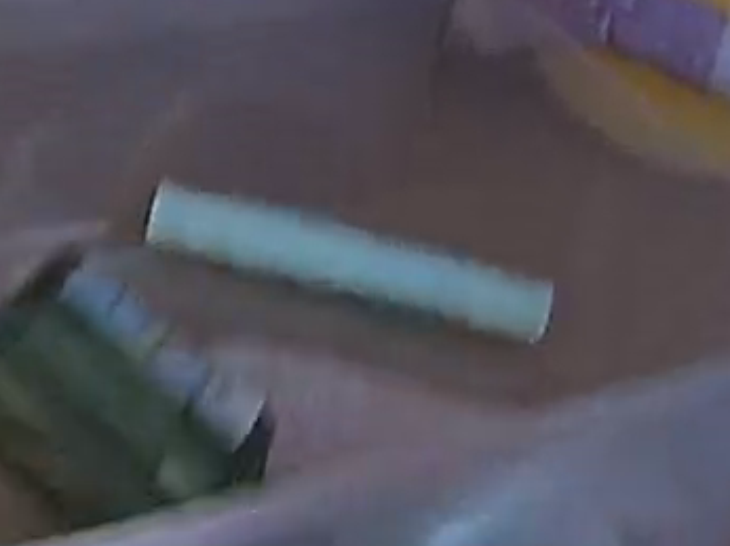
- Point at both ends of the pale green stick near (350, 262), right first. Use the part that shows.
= (550, 316) and (148, 212)
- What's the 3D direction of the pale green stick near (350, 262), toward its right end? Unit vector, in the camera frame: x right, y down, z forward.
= x=0.96, y=0.24, z=0.11
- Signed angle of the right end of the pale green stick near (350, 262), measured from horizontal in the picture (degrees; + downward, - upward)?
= 15
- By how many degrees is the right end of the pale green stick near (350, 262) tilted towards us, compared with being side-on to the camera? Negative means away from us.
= -6
